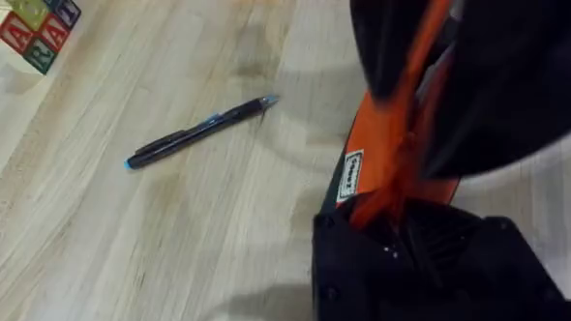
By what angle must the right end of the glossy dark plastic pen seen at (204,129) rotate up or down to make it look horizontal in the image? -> turn it 24 deg down
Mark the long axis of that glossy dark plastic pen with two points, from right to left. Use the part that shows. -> (277,97) and (124,164)
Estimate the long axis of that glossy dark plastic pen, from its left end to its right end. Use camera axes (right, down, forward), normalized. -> x=0.91, y=-0.42, z=0.06
